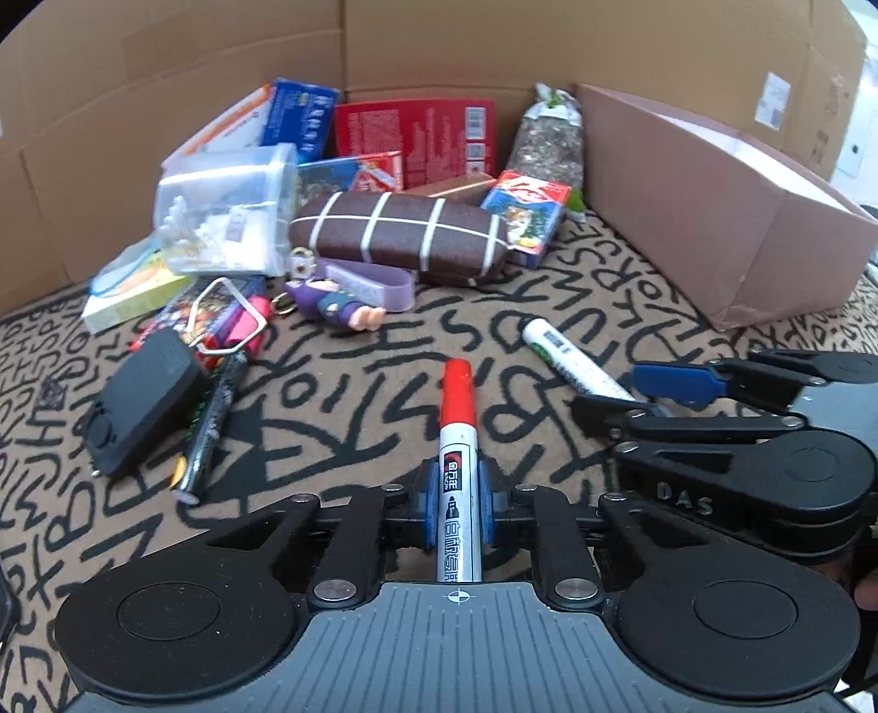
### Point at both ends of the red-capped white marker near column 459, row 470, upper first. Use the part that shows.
column 458, row 358 and column 460, row 581

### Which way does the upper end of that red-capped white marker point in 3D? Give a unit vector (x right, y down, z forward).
[0.04, -0.50, 0.87]

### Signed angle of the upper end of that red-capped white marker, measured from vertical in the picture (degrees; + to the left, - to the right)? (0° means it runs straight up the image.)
0

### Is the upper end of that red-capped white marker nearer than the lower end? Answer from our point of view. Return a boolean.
false

